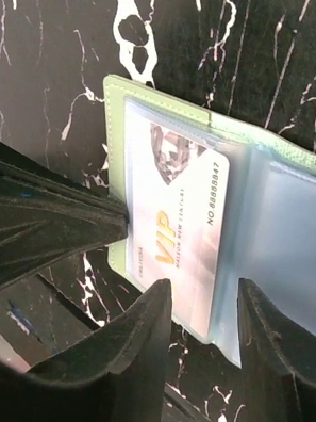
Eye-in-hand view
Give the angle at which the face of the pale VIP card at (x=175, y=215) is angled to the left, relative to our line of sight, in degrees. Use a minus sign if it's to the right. 49
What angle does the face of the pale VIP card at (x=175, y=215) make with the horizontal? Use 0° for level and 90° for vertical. 4 degrees
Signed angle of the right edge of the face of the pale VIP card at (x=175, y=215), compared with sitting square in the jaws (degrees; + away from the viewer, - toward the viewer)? -42
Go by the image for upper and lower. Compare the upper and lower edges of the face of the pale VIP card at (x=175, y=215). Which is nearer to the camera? upper
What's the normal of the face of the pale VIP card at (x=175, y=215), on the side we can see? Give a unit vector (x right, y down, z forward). (-0.75, 0.28, -0.60)
